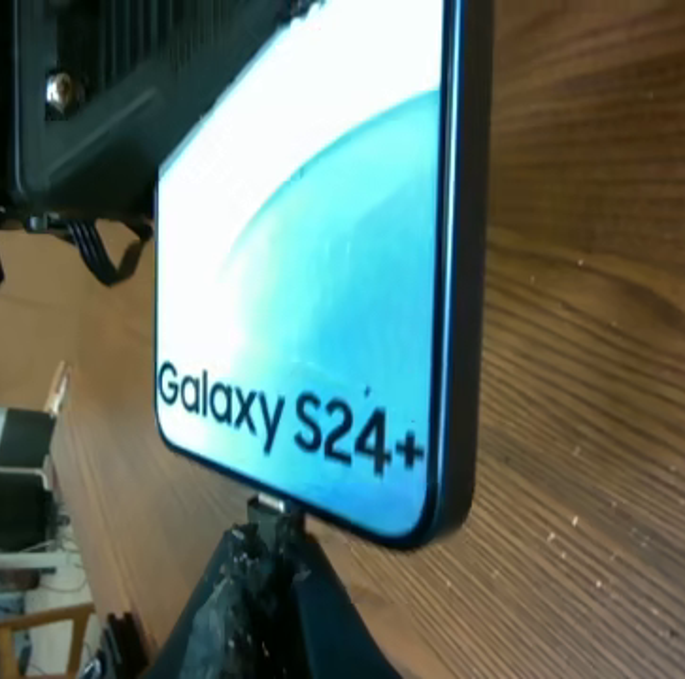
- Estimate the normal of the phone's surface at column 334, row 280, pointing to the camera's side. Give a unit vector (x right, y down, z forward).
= (-0.71, 0.02, -0.71)
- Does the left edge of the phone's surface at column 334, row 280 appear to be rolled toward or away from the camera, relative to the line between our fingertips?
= Away
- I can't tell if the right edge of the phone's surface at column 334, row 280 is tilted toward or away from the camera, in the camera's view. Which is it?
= Toward
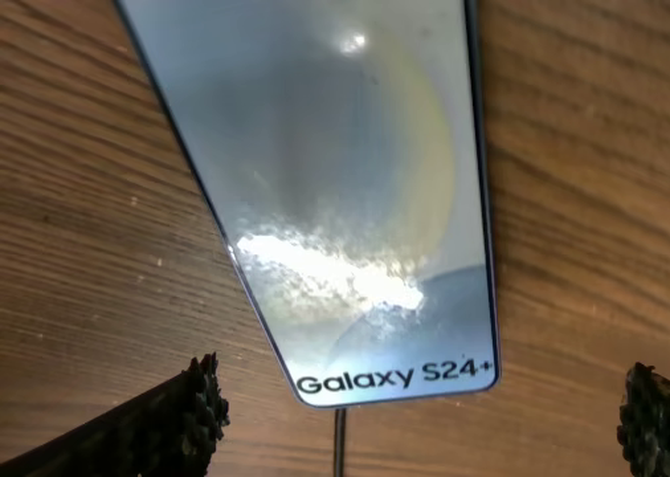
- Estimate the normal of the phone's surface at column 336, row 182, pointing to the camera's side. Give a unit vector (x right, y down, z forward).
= (-0.14, 0.54, -0.83)
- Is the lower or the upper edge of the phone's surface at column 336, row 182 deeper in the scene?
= Lower
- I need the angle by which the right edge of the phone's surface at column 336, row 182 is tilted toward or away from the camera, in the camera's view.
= 9 degrees toward
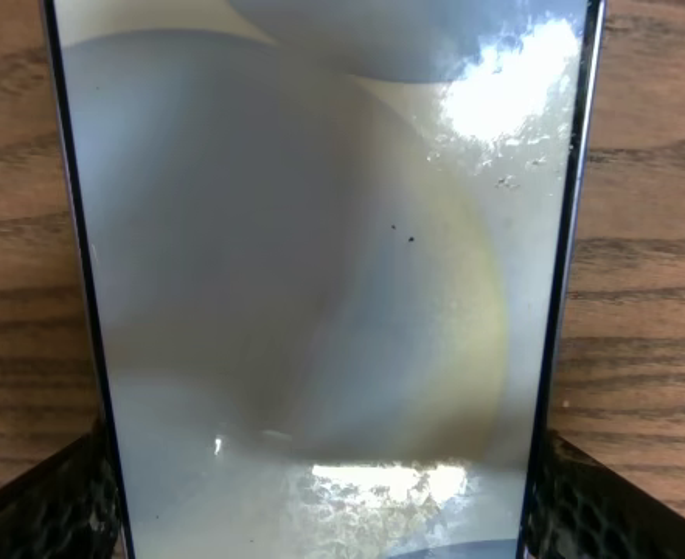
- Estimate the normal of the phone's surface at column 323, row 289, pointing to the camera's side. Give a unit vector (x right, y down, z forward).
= (0.01, 0.27, -0.96)
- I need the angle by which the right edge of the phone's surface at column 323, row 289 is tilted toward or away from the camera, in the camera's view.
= 2 degrees toward
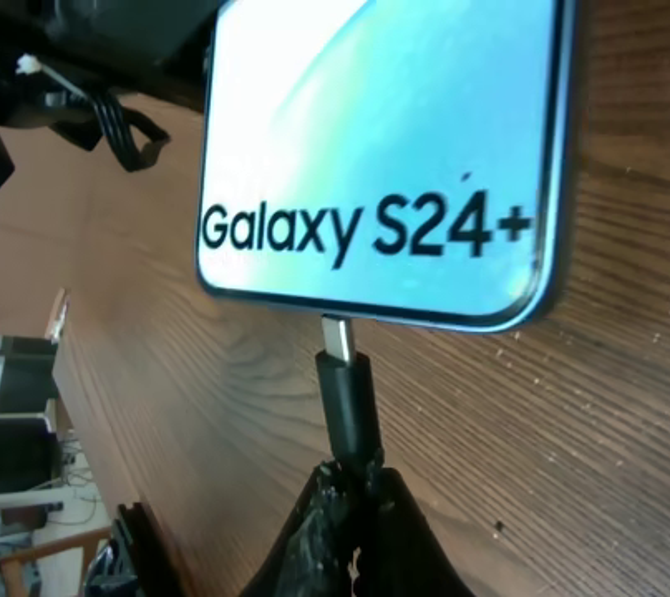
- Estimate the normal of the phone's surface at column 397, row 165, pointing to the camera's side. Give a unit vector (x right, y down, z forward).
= (-0.67, -0.04, -0.74)
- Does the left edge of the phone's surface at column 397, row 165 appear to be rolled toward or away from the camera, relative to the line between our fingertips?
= Away
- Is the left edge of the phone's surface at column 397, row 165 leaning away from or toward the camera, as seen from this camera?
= Away
